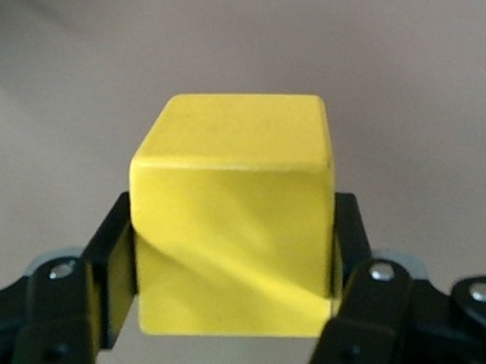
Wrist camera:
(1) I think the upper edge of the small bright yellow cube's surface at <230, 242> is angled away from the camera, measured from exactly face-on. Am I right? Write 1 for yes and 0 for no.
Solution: 0
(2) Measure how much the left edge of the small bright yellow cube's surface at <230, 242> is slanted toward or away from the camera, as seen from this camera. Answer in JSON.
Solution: {"direction": "away", "degrees": 5}
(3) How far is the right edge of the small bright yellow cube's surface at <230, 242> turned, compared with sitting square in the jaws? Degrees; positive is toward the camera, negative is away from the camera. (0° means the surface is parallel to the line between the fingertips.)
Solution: 1
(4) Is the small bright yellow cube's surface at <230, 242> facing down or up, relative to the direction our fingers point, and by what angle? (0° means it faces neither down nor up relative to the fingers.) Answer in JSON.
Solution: {"direction": "down", "degrees": 3}
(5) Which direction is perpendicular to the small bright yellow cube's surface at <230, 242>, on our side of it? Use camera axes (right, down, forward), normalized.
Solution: x=-0.06, y=0.44, z=-0.90
